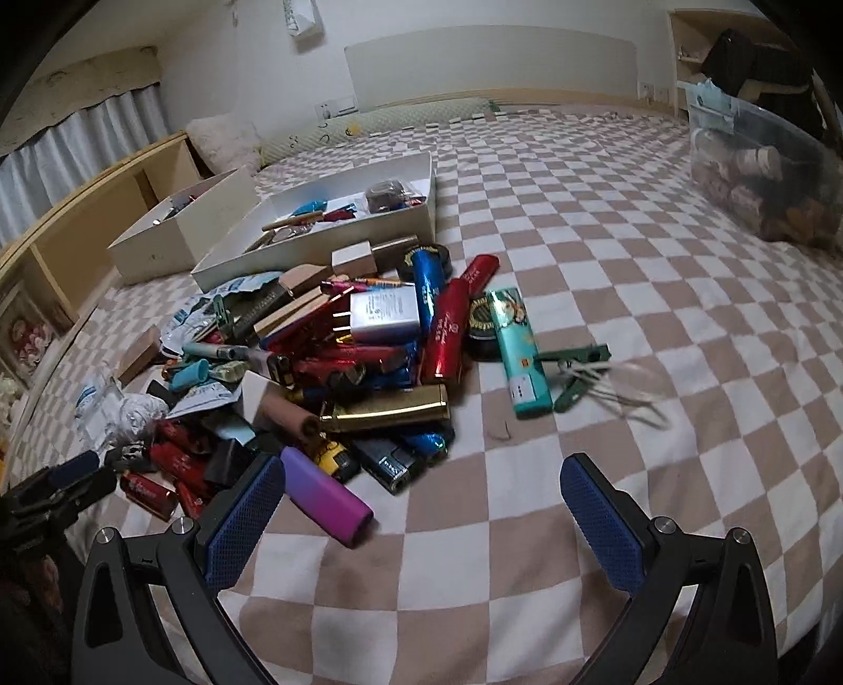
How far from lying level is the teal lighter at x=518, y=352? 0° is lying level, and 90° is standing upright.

17 degrees.

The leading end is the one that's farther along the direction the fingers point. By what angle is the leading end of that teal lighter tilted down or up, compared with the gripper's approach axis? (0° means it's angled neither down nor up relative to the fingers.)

Up by 48 degrees.

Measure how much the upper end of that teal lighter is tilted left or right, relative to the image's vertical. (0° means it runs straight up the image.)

Left by 14 degrees.

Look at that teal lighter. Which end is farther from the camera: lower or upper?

The upper end.

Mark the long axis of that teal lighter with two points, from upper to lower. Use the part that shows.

x=501, y=288 and x=533, y=416

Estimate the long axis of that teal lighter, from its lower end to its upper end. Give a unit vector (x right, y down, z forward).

(-0.09, -0.86, 0.50)

